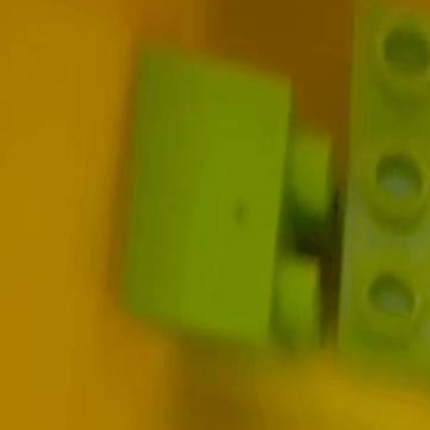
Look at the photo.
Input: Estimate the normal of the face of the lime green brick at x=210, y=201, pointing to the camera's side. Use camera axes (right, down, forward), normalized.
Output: x=-0.14, y=-0.27, z=-0.95
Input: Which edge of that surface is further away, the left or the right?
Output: the left edge
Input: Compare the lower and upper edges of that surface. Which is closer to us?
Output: the lower edge
